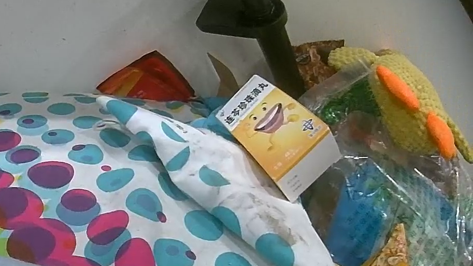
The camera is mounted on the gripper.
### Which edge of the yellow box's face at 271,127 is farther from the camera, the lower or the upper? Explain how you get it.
Normal (right, down, forward): (-0.51, -0.55, -0.66)
Result: The upper edge.

